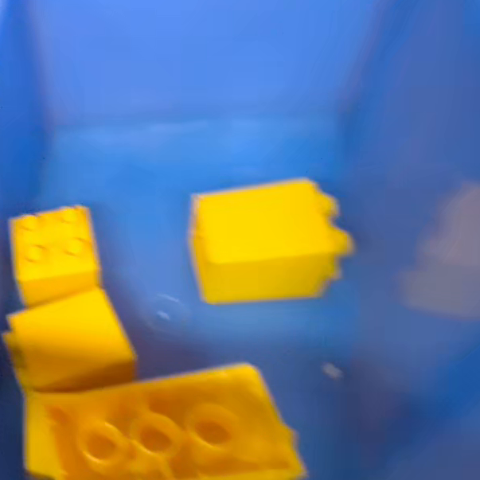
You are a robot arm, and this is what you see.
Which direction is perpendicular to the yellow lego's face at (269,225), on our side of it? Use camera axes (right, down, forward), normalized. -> (0.13, -0.50, -0.86)
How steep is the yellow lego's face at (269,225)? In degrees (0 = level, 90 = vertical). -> 3 degrees
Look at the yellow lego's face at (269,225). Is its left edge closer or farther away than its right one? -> closer
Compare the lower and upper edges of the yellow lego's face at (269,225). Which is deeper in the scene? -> the upper edge
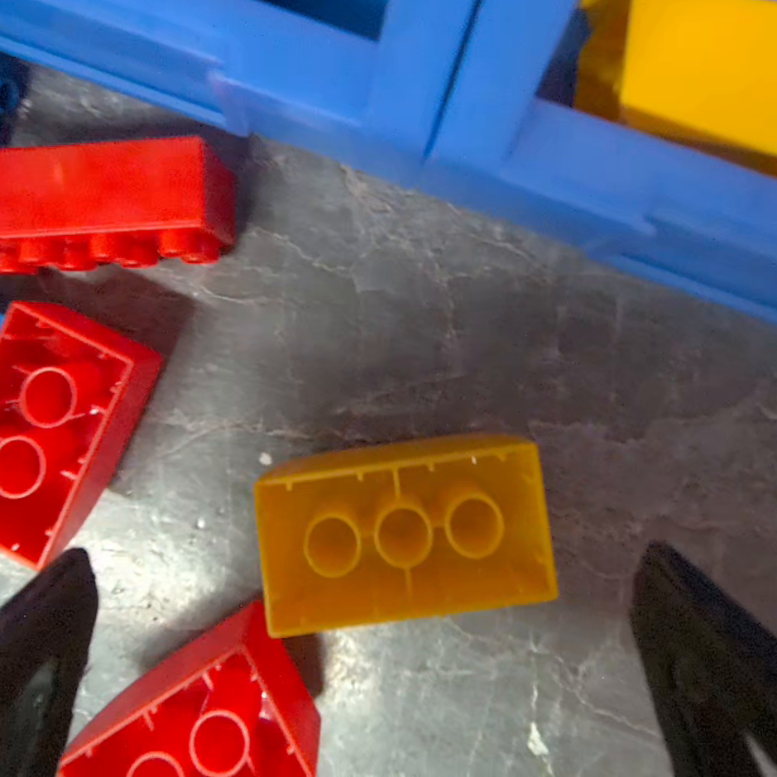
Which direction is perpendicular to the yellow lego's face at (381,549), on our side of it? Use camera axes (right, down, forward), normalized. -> (0.03, 0.03, -1.00)
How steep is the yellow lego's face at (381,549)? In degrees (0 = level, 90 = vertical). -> 4 degrees
